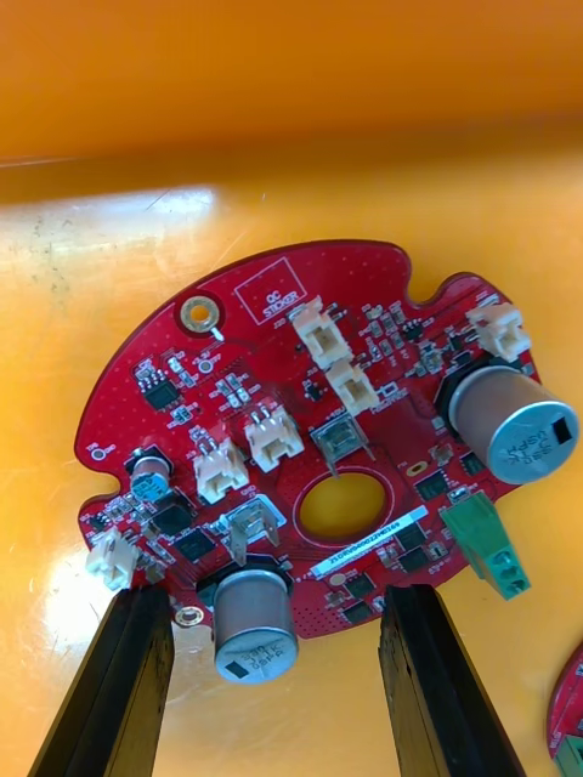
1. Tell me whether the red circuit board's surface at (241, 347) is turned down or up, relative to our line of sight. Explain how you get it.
Normal (right, down, forward): (0.15, 0.44, -0.89)
Result: Down
